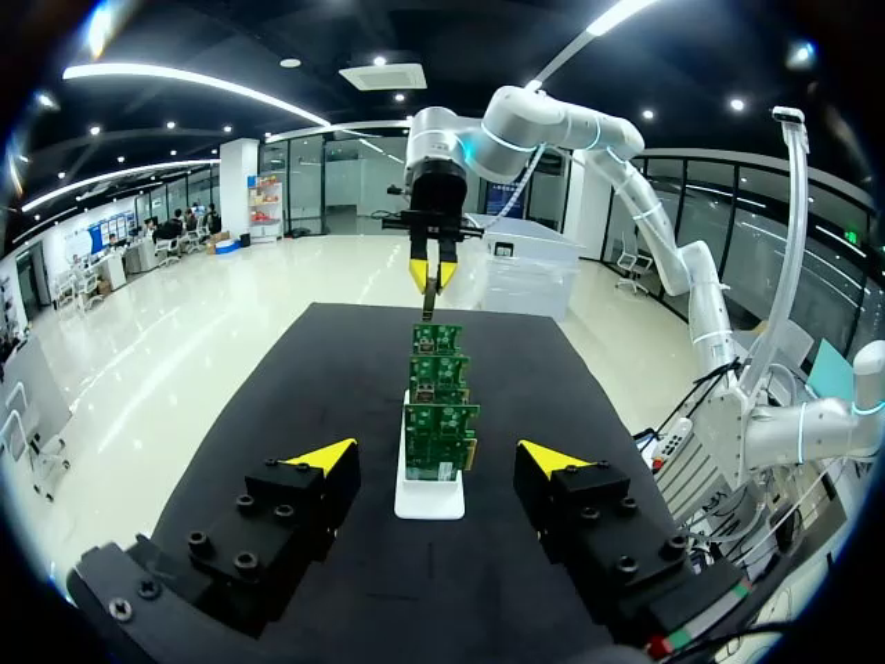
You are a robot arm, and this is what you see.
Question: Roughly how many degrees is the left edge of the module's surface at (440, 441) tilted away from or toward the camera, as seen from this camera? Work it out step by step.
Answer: Normal (right, down, forward): x=0.05, y=0.45, z=-0.89
Result: 4 deg toward

